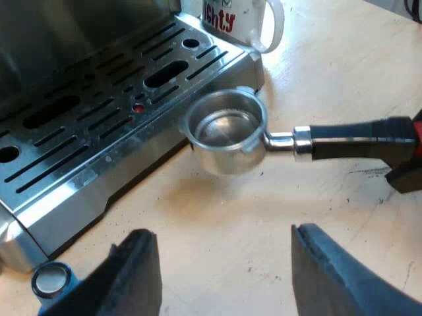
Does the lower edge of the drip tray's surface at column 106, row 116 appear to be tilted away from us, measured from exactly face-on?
no
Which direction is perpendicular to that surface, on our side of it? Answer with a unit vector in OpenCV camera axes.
[0.03, -0.66, -0.75]
